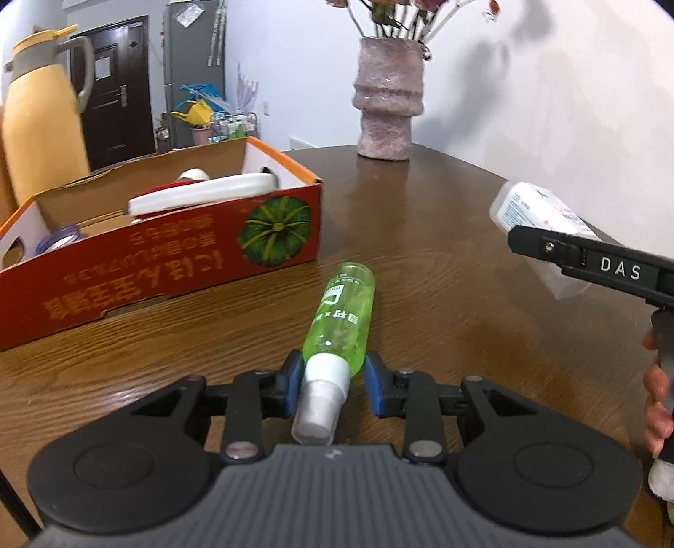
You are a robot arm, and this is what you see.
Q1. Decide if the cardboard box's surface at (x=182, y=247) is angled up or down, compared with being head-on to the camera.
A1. down

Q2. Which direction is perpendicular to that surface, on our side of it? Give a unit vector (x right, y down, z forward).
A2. x=0.48, y=0.57, z=-0.67

